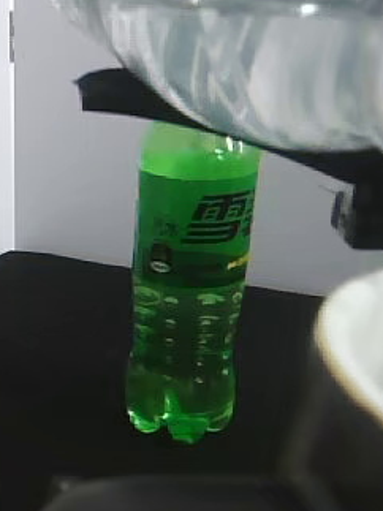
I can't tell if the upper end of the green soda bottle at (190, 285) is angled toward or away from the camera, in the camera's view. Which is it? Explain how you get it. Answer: Ends: upper (198, 123); lower (182, 442)
Axis, lower to upper (right, down, forward): [0.03, -0.89, -0.44]
Result: Toward
